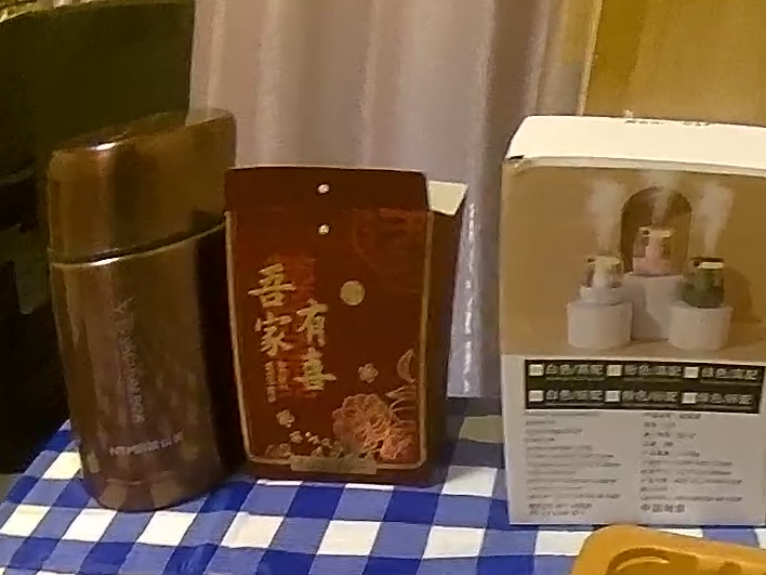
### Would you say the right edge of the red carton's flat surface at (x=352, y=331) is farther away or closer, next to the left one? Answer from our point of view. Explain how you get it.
Normal (right, down, forward): x=-0.24, y=0.32, z=-0.92
Result: Closer

